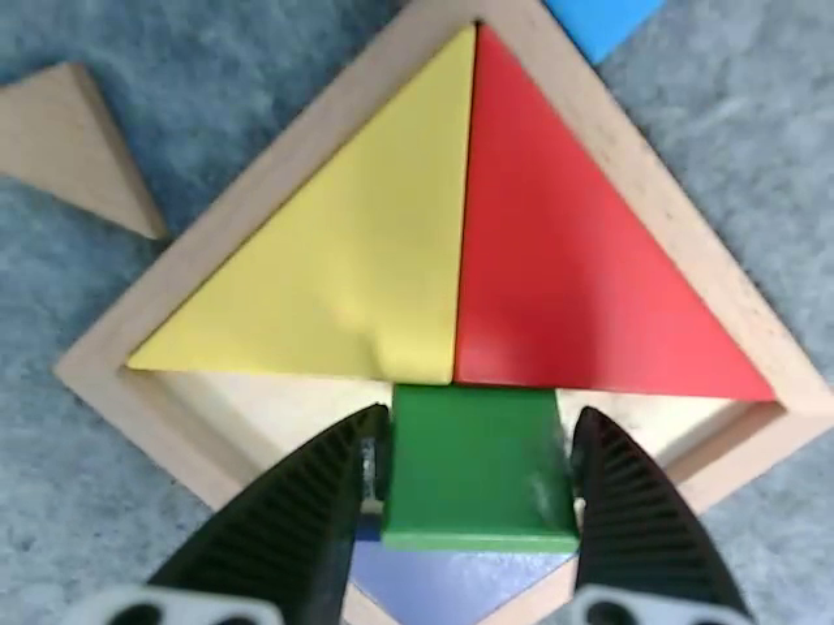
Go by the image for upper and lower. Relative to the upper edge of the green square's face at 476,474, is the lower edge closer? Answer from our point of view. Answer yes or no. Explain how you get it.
Normal (right, down, forward): (-0.02, -0.72, -0.69)
Result: Yes
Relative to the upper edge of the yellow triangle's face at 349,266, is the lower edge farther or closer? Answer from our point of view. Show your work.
Normal (right, down, forward): (-0.05, 0.29, -0.95)
Result: Farther
